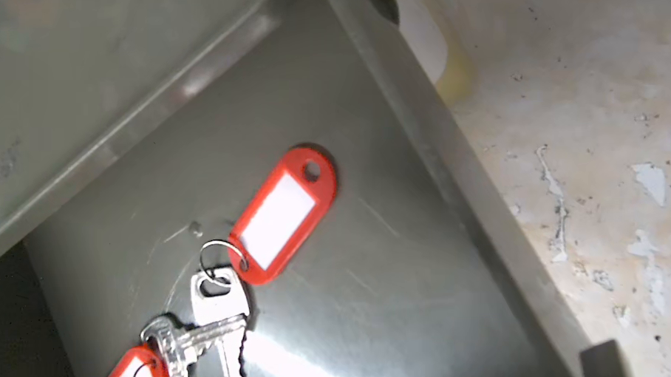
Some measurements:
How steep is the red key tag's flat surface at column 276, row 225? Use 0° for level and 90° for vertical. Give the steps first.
Normal (right, down, forward): [-0.35, 0.14, -0.92]
Up: [-0.37, 0.08, -0.93]
Result: 4 deg
